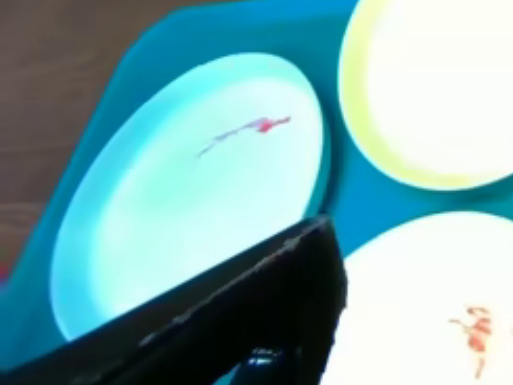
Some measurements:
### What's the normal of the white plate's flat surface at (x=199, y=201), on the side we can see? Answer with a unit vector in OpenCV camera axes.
x=-0.67, y=-0.31, z=-0.67

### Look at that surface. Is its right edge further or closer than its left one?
closer

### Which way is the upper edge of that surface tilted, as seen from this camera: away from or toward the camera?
away

